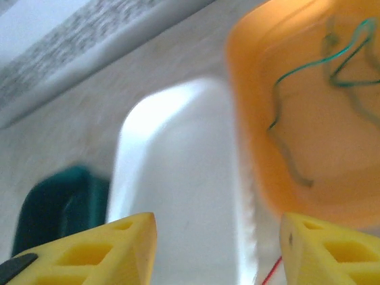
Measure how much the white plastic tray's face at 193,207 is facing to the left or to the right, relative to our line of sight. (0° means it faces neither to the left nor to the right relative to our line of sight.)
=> To the left by 34 degrees.
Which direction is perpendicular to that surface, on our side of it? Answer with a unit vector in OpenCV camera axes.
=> x=-0.57, y=-0.29, z=-0.77
